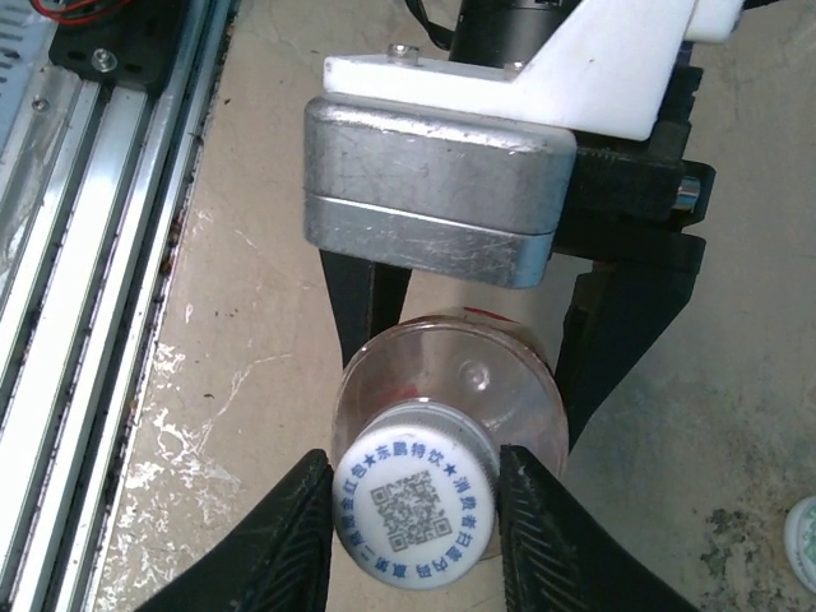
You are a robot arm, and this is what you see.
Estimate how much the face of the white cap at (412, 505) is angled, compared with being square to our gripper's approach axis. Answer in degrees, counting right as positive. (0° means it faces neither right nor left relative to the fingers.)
-11
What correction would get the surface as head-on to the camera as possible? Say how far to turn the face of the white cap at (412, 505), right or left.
turn it right by 11 deg
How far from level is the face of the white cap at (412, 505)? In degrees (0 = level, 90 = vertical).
27 deg
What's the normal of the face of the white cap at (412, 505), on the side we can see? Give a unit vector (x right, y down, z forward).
(-0.19, 0.04, -0.98)
